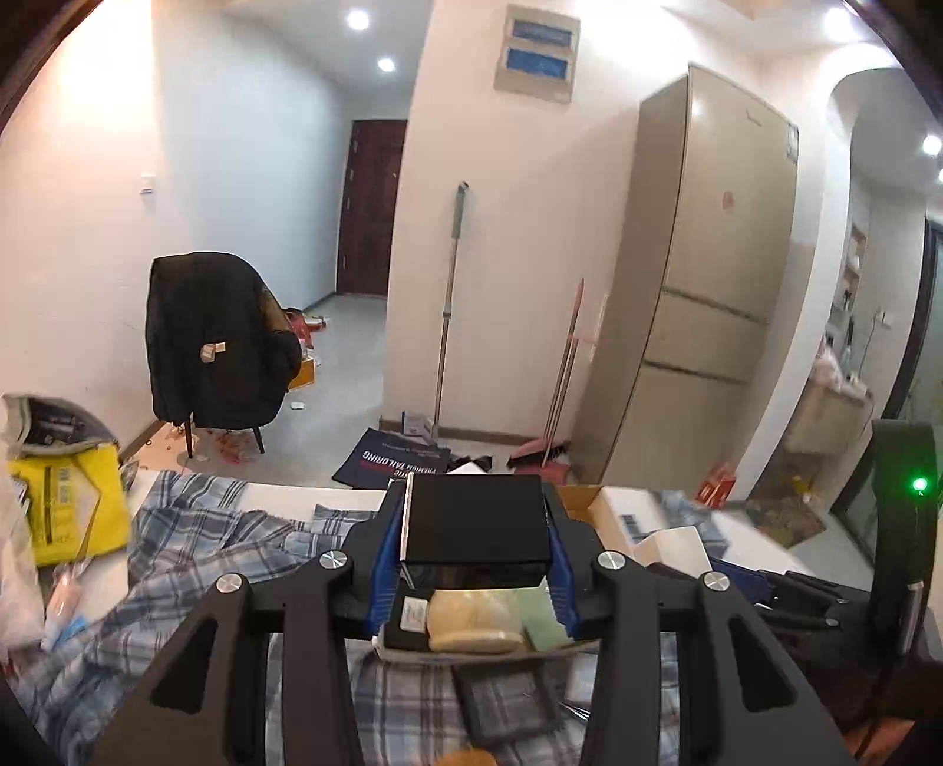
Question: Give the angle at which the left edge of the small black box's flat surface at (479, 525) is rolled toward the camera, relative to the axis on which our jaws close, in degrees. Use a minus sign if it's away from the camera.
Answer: -1

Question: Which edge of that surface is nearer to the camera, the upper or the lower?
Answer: lower

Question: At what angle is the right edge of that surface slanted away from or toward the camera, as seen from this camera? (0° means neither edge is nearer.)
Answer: away by 1°

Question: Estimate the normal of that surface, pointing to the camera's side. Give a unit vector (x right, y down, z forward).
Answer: x=0.00, y=-0.79, z=-0.61

